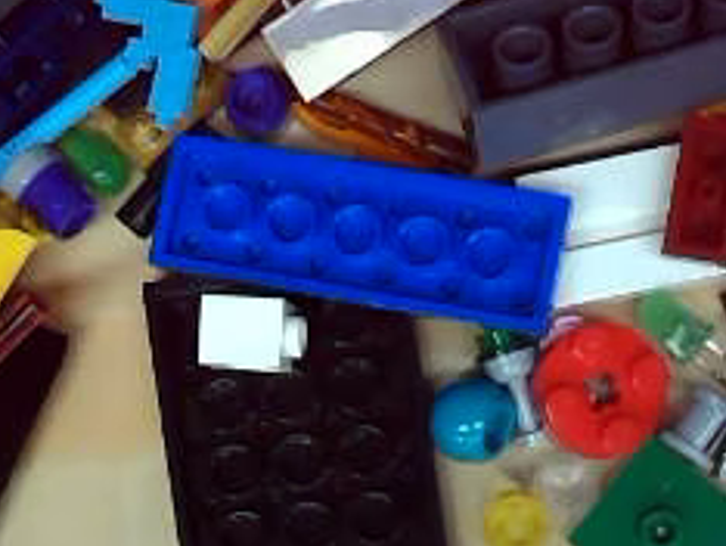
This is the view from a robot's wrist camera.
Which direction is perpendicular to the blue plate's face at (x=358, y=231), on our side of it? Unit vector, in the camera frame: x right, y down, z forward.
(-0.15, -0.22, -0.96)
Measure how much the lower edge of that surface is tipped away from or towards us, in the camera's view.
15 deg towards
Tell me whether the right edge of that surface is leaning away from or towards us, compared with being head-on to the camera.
Towards
